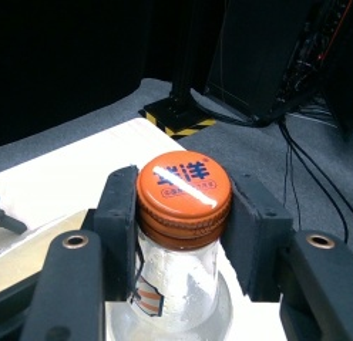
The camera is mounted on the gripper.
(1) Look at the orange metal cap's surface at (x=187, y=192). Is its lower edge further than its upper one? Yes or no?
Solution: No
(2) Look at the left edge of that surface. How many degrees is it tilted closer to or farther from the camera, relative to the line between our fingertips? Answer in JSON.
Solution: {"direction": "none", "degrees": 0}
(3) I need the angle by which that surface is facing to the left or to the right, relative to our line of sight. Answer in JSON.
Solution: {"direction": "right", "degrees": 7}
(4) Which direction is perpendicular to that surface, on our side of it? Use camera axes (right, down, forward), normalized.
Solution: x=0.06, y=-0.73, z=-0.68
